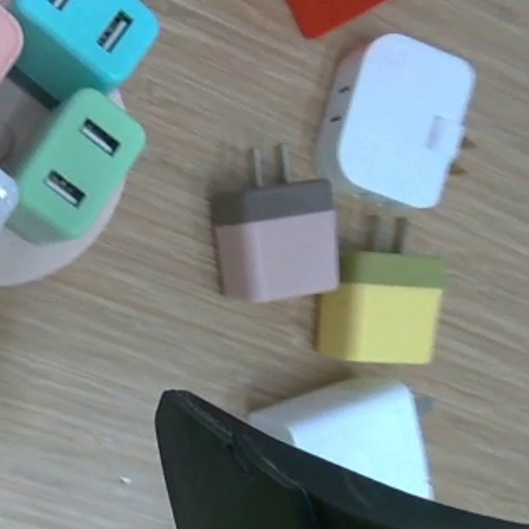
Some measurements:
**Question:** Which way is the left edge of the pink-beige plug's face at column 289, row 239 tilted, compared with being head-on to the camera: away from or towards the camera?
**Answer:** towards

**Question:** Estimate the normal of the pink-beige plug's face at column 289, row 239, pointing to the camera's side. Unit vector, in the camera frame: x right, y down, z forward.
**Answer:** x=0.53, y=0.01, z=-0.85

